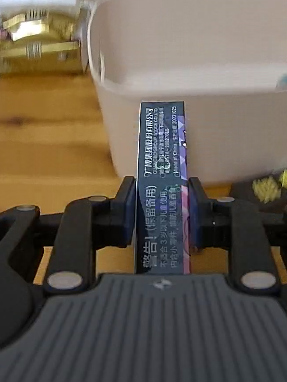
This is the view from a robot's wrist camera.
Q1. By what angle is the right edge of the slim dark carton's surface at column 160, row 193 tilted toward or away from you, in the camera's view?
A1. Toward by 3°.

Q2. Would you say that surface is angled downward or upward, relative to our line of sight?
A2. Up.

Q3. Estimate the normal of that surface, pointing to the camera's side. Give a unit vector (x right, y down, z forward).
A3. [-0.08, -0.50, -0.86]

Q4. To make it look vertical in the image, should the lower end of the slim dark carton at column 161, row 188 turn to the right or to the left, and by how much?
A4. Turn it left by 1°.

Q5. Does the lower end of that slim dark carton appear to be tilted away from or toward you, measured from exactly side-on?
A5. Toward.

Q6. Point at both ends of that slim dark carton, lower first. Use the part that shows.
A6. column 162, row 274 and column 160, row 101

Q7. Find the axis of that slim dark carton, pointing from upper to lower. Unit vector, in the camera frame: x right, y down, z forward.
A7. [-0.03, 0.86, -0.51]

